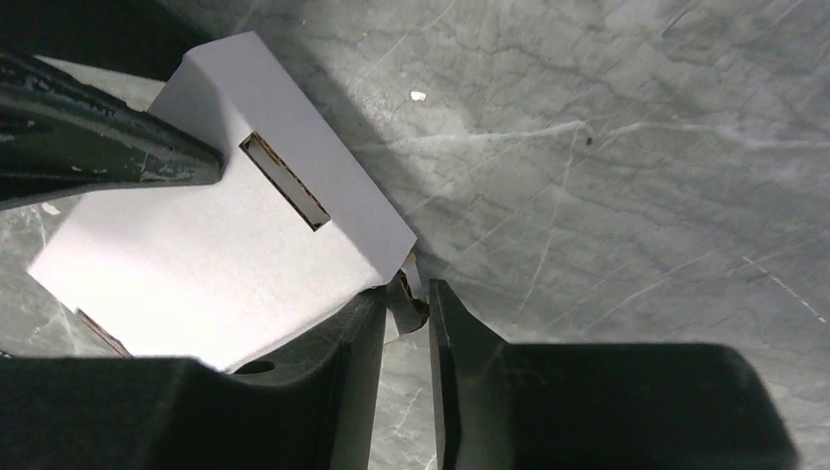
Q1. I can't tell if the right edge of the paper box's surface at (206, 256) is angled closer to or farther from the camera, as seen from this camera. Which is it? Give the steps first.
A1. Normal (right, down, forward): [-0.25, 0.48, -0.84]
Result: closer to the camera

